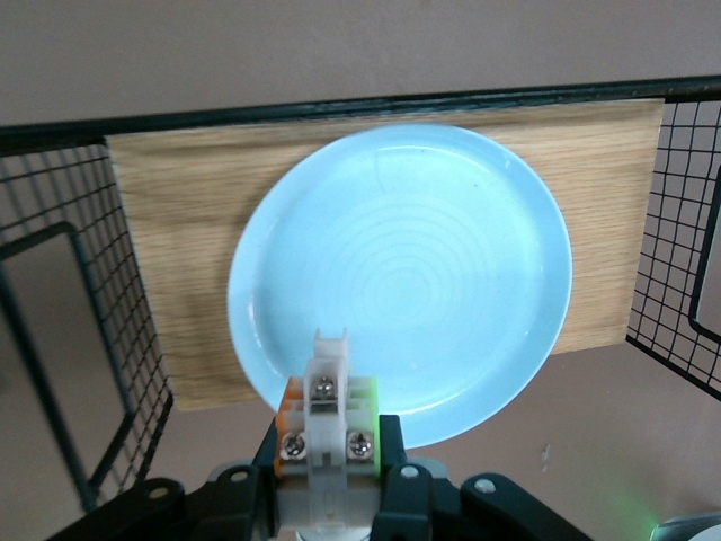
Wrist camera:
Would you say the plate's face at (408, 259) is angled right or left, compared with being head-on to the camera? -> Right
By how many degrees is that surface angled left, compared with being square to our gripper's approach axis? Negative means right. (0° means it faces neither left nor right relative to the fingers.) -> -11
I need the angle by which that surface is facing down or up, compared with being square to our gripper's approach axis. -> 15° down
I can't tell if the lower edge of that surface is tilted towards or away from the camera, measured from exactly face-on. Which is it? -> Away
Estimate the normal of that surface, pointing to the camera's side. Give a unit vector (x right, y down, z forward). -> x=0.17, y=0.33, z=-0.93
